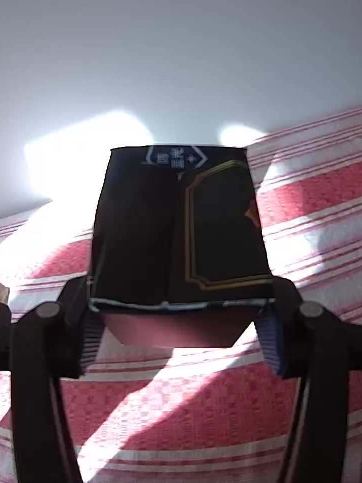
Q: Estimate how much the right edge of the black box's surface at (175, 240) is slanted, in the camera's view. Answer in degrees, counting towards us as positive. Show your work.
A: Normal (right, down, forward): [-0.08, -0.47, -0.88]
Result: 6
